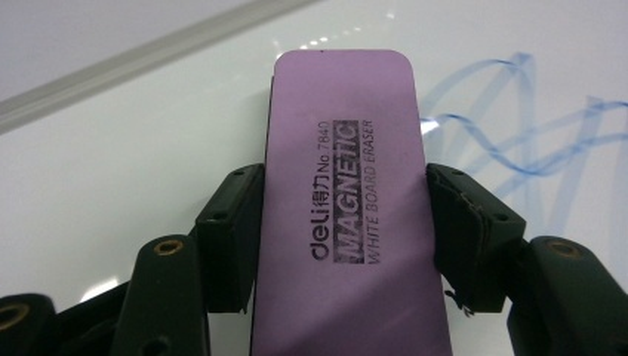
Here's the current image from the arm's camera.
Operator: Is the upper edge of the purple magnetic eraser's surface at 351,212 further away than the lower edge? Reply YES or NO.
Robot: YES
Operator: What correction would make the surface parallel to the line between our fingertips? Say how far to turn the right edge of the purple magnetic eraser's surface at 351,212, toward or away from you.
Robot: Turn it toward me by 1°.
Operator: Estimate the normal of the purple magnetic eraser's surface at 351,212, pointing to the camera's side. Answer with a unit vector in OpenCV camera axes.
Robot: x=0.01, y=-0.38, z=-0.92
